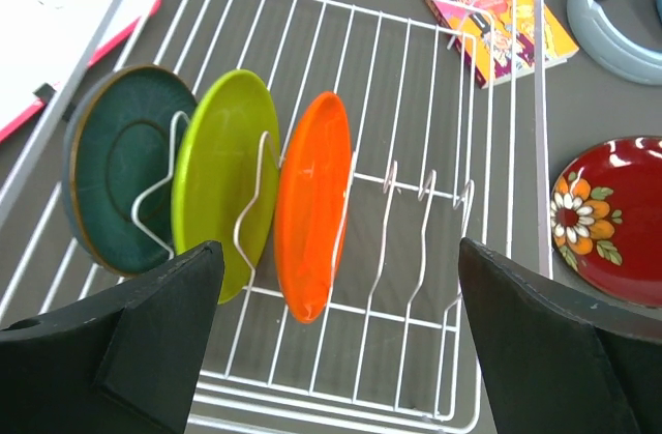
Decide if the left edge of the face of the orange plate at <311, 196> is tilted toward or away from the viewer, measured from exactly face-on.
Toward the viewer.
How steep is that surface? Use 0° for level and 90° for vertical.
71 deg.
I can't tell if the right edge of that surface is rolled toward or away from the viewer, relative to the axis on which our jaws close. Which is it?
Away from the viewer.
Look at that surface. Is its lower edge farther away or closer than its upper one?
Farther away.
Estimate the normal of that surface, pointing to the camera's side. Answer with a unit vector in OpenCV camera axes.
(0.96, 0.13, -0.24)
